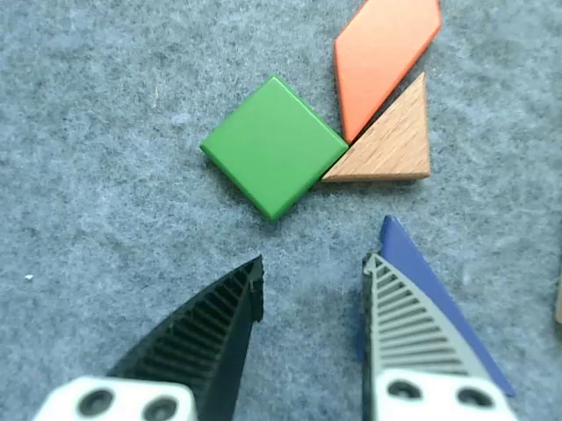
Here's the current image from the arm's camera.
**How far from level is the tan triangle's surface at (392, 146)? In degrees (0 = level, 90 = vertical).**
1°

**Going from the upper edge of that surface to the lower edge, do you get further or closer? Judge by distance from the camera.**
closer

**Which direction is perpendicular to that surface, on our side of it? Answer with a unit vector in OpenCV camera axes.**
x=-0.03, y=-0.11, z=-0.99

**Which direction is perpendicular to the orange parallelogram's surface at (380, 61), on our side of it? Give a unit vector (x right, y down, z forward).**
x=-0.06, y=-0.06, z=-1.00

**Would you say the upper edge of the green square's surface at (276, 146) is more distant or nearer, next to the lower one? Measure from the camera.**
more distant

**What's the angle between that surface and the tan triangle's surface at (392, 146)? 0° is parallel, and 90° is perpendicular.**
1°

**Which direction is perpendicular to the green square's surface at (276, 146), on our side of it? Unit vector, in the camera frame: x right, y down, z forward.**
x=-0.04, y=-0.10, z=-0.99

